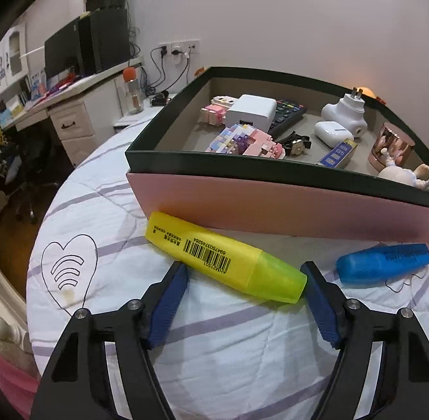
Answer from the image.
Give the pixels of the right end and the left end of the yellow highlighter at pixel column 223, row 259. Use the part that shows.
column 302, row 291 and column 147, row 222

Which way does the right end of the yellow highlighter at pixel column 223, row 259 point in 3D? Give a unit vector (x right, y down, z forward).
x=0.86, y=0.33, z=-0.40

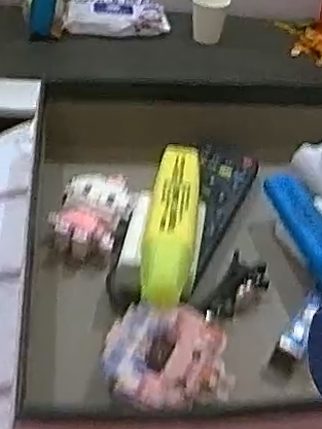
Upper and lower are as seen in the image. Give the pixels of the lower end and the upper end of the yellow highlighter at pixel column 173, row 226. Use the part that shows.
column 163, row 307 and column 181, row 145

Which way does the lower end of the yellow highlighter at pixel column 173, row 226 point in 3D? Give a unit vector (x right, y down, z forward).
x=-0.08, y=0.70, z=-0.71

